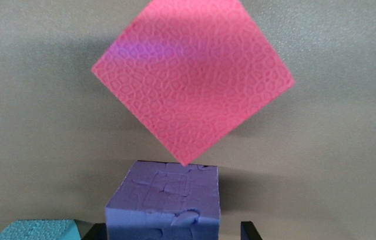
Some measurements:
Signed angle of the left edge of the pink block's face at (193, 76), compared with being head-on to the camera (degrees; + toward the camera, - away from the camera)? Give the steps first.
Normal (right, down, forward): (-0.09, 0.27, -0.96)
Result: -4
